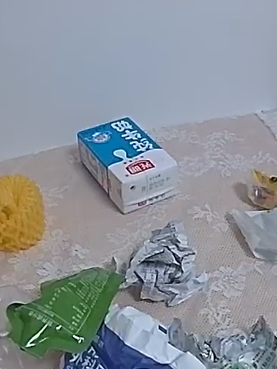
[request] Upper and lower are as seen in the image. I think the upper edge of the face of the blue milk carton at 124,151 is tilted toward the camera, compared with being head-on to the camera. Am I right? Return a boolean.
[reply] False
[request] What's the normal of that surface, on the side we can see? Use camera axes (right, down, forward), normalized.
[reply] (-0.04, -0.77, -0.64)
